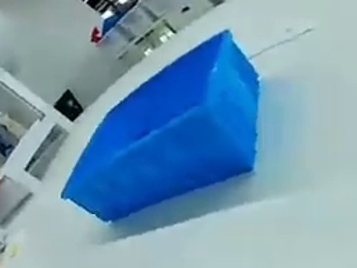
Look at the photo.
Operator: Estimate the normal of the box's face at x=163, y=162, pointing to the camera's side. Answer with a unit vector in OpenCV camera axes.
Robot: x=-0.15, y=0.69, z=-0.70
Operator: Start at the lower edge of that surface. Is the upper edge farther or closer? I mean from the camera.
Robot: closer
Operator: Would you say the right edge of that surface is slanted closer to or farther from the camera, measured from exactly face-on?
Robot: closer to the camera
